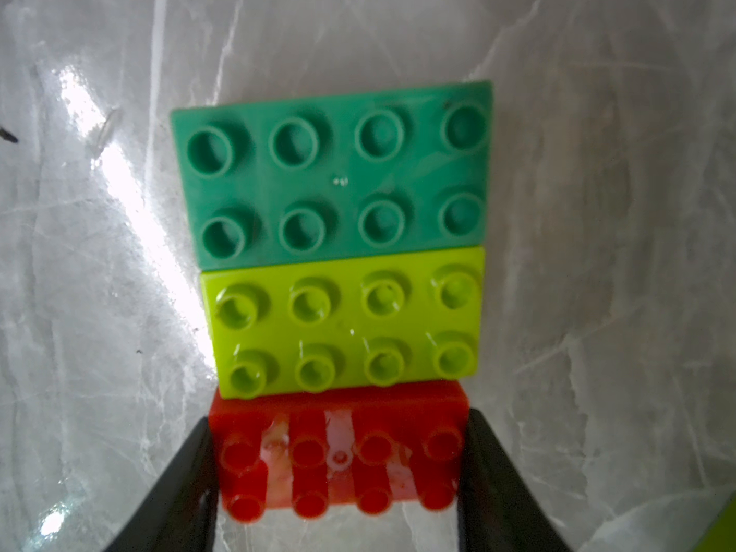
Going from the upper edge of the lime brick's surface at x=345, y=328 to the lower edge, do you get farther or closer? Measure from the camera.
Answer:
farther
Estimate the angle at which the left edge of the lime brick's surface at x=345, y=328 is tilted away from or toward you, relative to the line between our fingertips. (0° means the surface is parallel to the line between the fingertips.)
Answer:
toward by 2°
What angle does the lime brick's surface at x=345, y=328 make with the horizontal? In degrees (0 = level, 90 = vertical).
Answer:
1°
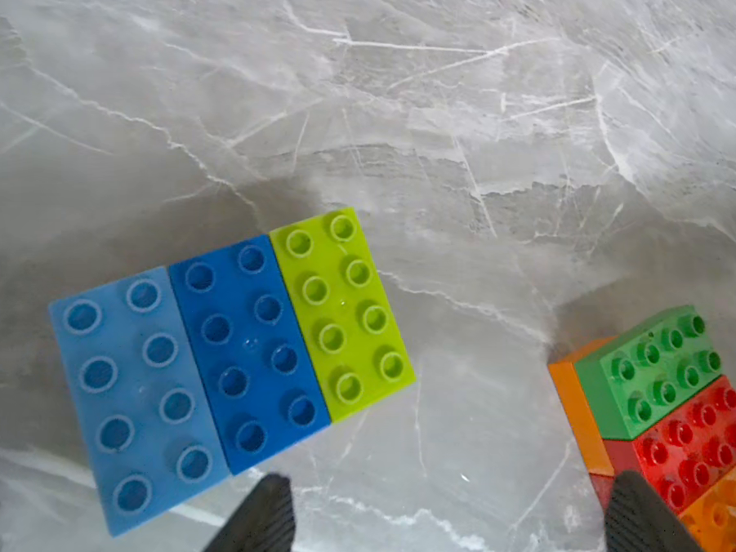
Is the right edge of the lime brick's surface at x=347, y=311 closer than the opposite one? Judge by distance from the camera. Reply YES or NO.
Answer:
NO
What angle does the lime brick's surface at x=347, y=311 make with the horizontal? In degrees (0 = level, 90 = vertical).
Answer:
1°
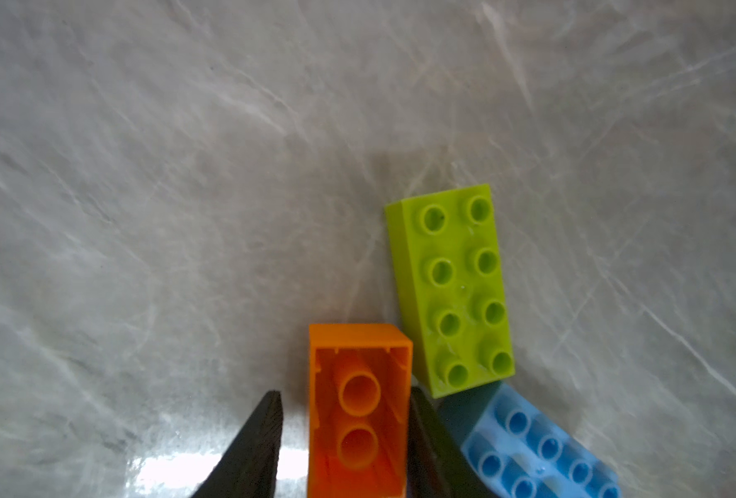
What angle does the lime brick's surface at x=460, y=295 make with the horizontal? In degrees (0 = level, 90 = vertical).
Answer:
3°
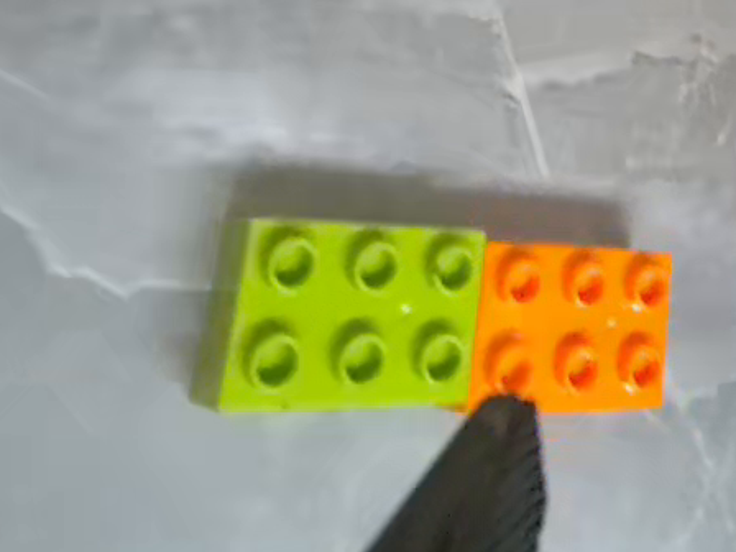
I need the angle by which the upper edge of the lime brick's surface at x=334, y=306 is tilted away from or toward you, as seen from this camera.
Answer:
toward by 1°
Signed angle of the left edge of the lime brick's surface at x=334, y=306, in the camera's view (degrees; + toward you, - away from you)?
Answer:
17
